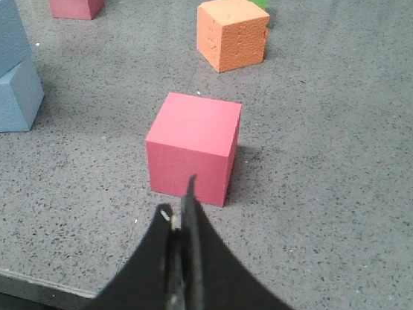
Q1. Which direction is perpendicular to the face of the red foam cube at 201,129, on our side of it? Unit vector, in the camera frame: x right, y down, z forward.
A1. [0.04, -0.68, -0.73]

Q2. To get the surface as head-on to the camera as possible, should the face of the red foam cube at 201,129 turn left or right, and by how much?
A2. turn it left by 2 degrees

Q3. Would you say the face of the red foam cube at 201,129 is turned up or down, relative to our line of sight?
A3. up

